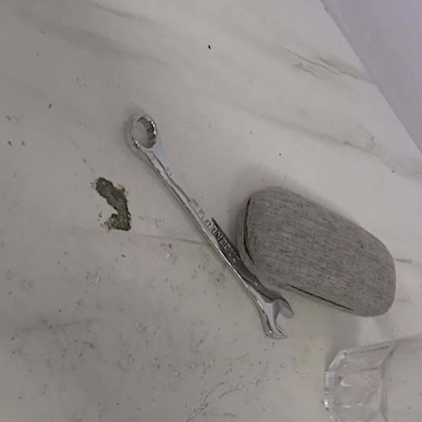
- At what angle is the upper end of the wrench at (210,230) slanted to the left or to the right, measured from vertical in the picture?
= To the left by 38°
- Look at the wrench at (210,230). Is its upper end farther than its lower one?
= No
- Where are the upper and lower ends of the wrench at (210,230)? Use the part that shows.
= (126,123) and (290,332)
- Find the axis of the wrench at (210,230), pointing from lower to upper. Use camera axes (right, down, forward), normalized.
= (-0.62, -0.73, -0.31)
